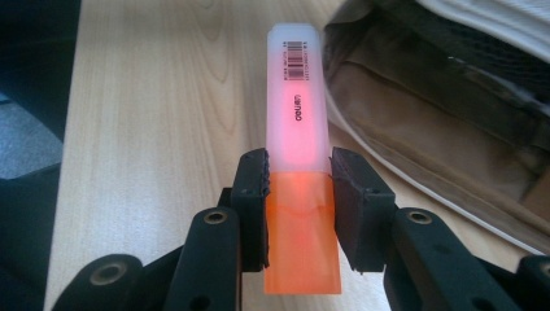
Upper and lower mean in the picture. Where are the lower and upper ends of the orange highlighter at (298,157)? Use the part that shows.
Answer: (308,294) and (289,23)
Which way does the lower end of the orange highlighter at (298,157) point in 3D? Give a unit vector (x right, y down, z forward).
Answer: (0.01, 0.85, -0.53)
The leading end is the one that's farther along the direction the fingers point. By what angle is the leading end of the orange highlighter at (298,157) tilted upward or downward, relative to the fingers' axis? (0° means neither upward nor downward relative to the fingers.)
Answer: up by 40°
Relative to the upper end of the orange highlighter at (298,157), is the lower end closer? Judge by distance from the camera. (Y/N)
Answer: Y
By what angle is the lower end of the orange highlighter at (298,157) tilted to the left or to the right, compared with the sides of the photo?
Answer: right by 4°
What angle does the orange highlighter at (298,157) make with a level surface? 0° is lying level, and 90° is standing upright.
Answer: 5°
